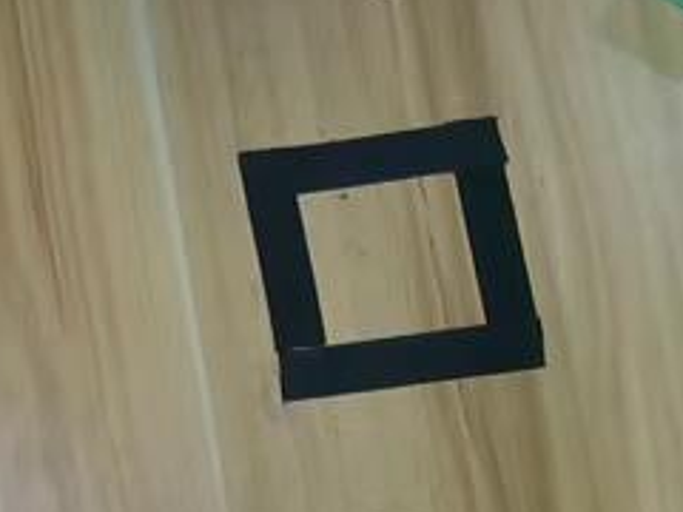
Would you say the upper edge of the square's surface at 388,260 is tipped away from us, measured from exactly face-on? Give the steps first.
Normal (right, down, forward): (0.23, -0.32, -0.92)
Result: yep
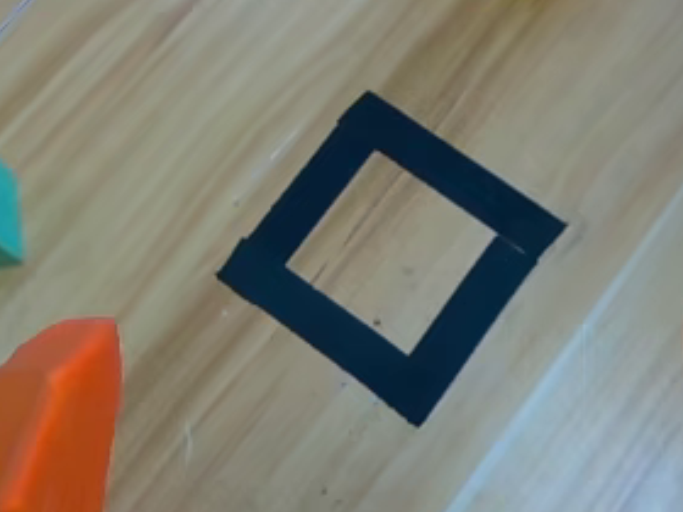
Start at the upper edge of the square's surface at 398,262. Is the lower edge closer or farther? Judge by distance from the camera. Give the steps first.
Normal (right, down, forward): (-0.09, -0.29, -0.95)
Result: closer
